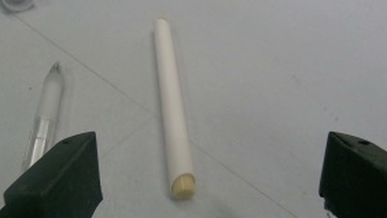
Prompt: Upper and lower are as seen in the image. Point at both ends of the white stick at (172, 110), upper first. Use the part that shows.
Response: (160, 18) and (184, 198)

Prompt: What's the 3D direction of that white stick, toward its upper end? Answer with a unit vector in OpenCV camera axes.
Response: [-0.14, -0.71, 0.69]

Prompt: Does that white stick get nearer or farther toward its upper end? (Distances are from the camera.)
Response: Farther.

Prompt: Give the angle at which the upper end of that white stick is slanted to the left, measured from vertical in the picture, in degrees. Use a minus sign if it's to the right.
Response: 8

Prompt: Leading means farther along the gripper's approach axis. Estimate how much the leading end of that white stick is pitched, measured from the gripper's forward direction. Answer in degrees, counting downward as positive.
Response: -32

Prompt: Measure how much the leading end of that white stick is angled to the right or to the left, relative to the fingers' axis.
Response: 8° left.

